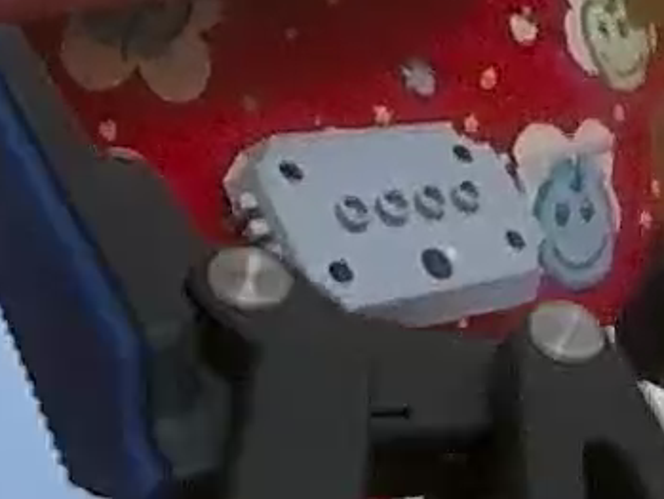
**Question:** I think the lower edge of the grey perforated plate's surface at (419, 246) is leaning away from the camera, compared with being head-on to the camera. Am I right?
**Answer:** no

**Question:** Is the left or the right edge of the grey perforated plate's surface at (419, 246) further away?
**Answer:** right

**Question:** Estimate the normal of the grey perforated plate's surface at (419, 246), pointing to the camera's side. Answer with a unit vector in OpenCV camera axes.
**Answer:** (0.49, -0.55, -0.68)

